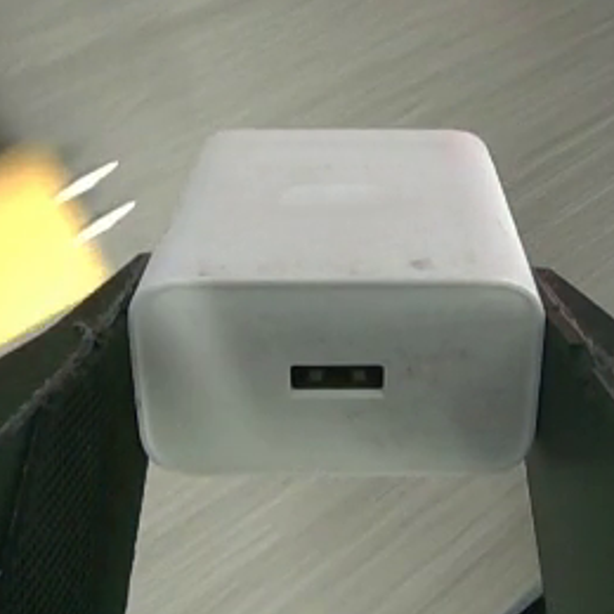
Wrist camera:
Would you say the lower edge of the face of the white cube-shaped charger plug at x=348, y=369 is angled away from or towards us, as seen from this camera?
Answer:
Away.
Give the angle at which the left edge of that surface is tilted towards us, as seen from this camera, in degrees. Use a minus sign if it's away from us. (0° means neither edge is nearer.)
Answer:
0
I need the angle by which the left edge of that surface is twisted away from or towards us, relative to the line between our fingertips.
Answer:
1° towards.
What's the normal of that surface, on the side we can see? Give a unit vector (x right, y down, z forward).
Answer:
(-0.03, 0.49, -0.87)
